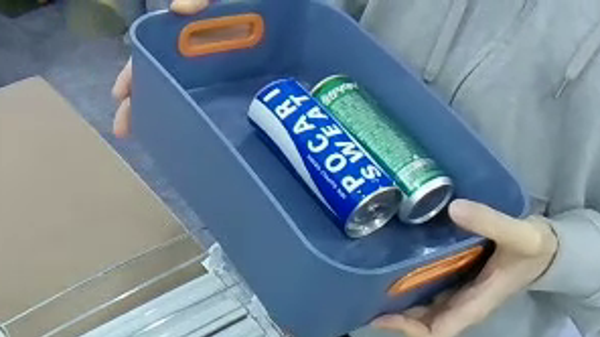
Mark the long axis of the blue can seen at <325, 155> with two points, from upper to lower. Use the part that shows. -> <261, 89> and <387, 223>
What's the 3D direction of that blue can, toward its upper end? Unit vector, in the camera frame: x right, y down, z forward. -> [-0.57, -0.65, 0.50]
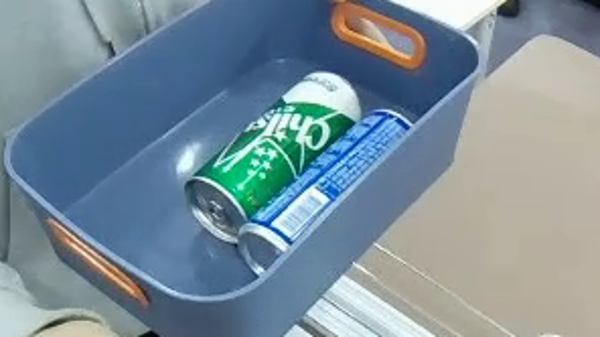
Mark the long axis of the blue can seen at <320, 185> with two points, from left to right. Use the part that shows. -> <243, 259> and <400, 112>
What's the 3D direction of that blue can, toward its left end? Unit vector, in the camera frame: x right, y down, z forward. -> [-0.63, 0.58, -0.53]
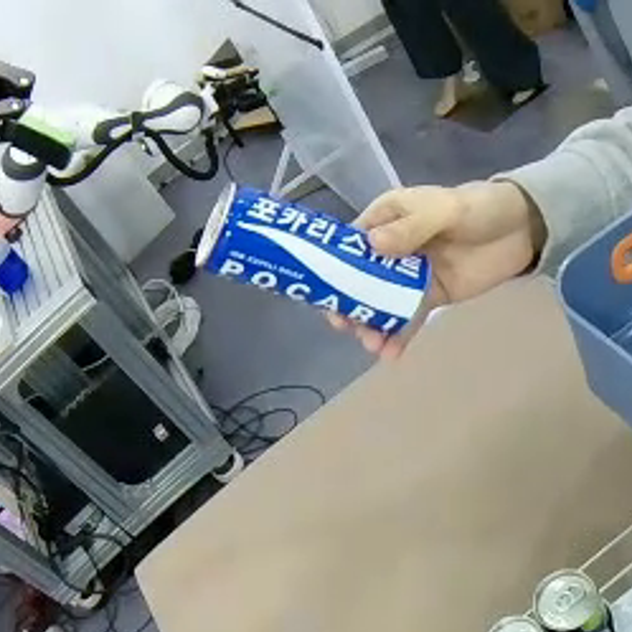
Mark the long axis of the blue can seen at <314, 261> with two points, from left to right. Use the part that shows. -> <207, 220> and <421, 305>
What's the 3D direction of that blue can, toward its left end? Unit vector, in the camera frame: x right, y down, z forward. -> [-0.90, -0.36, -0.24]
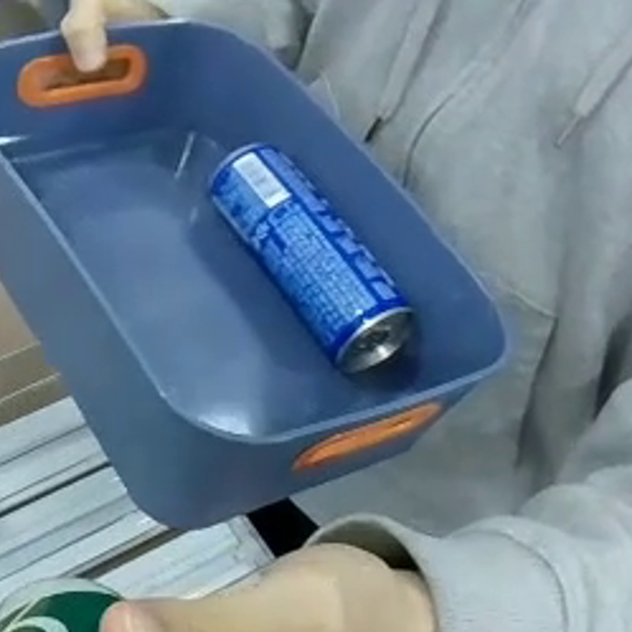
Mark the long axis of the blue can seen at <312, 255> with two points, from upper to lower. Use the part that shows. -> <230, 156> and <389, 358>
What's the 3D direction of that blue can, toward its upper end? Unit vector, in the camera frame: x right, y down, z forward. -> [-0.53, -0.73, 0.42]
